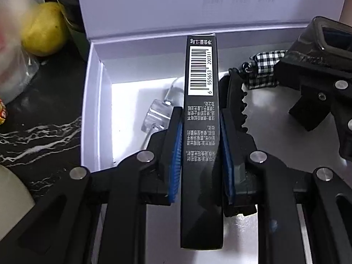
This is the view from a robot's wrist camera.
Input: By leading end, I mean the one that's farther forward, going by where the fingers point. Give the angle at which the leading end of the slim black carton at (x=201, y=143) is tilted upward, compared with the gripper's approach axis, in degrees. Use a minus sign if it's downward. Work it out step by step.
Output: Ends: upper (x=202, y=33); lower (x=200, y=250)
Axis, lower to upper (right, down, forward): [0.06, -0.96, 0.26]
Fingers: [0.08, -0.57, 0.82]
Result: 40
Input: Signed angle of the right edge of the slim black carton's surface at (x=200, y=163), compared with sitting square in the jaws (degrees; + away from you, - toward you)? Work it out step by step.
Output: Normal (right, down, forward): [-0.05, -0.26, -0.96]
Line between the fingertips: [1.00, 0.02, -0.09]
Result: 2
